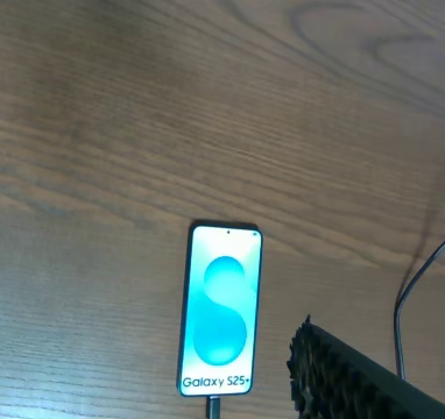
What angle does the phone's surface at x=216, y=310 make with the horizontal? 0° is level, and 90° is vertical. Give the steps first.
Normal (right, down, forward): [0.46, -0.05, -0.88]
Up: [0.49, -0.03, -0.87]
Result: 2°
